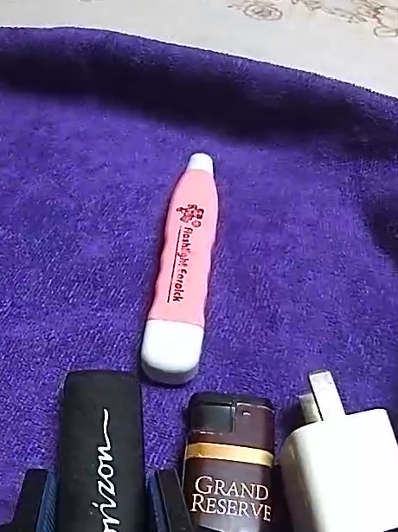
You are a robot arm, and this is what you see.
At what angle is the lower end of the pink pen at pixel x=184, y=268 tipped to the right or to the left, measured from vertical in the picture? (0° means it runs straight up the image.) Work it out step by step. Ends: lower x=163, y=383; upper x=203, y=153
Result: 10° left
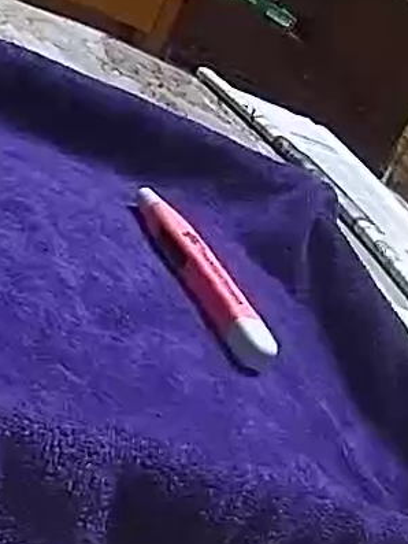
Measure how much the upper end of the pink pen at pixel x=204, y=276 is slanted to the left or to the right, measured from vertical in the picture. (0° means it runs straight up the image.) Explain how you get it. Ends: upper x=139, y=190; lower x=265, y=366
Result: 36° left
